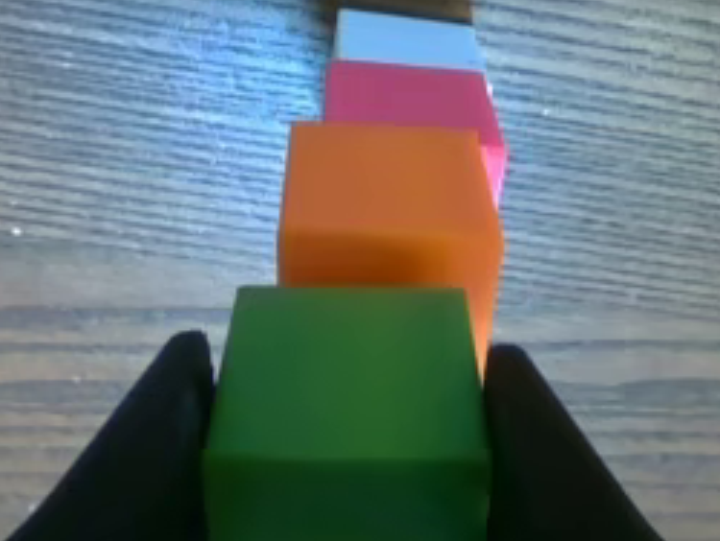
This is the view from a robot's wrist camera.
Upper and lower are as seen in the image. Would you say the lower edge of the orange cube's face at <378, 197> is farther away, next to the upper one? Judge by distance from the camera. No
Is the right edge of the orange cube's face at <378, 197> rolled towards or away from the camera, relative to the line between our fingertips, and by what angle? 3 degrees away from the camera
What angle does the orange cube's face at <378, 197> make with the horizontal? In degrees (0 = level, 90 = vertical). 85 degrees
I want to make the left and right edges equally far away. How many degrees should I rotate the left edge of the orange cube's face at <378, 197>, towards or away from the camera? Turn it 8 degrees away from the camera
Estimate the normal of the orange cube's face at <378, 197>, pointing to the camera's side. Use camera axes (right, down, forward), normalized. x=0.07, y=-0.76, z=-0.64
